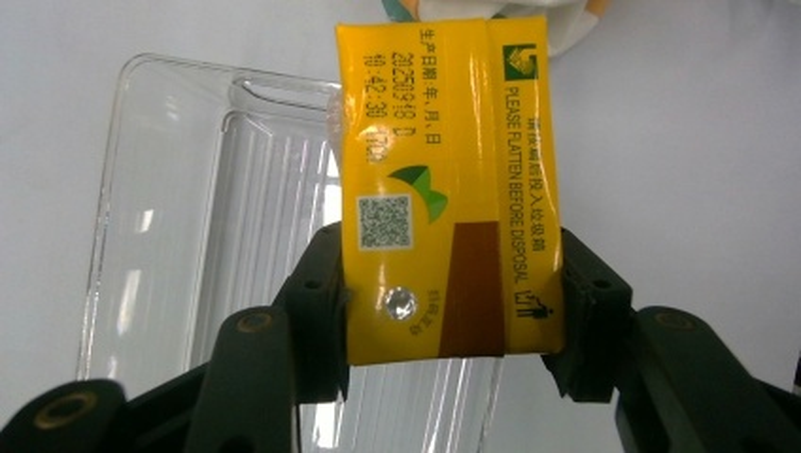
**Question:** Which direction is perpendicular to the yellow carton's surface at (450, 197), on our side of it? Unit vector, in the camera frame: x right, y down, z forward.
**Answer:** (0.03, 0.05, -1.00)

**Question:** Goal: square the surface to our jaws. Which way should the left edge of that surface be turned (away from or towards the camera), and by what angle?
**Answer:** turn it away from the camera by 2°

